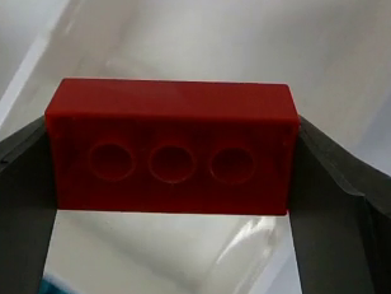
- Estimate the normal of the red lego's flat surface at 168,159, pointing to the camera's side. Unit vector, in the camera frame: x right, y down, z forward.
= [-0.01, 0.55, -0.83]
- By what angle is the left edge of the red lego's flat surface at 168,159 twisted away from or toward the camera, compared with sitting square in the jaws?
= 0°
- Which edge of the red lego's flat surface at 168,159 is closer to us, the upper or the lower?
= The upper edge
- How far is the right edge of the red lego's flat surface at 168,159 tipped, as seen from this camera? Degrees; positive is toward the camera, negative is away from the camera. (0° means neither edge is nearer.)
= 4
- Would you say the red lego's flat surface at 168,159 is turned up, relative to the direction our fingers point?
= Yes
